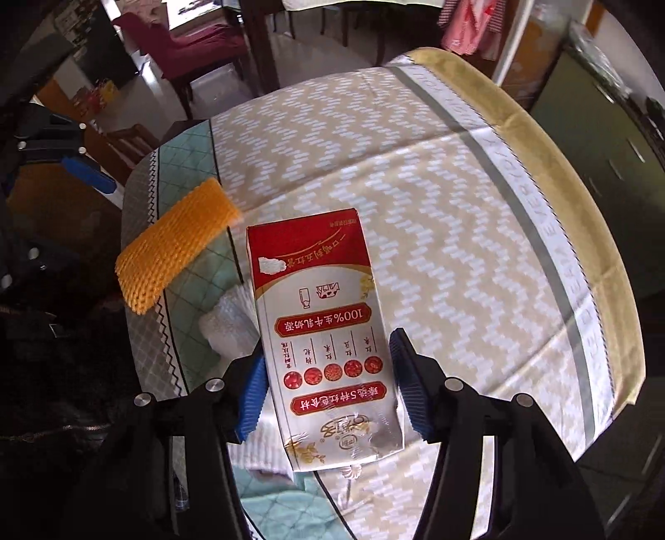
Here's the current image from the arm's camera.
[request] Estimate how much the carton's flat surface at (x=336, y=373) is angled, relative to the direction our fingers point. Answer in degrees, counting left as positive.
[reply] -3
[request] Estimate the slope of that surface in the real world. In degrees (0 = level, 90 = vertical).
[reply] 6 degrees
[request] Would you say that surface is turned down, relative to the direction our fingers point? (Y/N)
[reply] N
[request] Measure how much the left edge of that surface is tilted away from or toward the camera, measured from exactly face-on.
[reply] Toward the camera by 4 degrees
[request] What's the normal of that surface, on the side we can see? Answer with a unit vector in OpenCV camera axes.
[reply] x=0.06, y=-0.26, z=-0.97
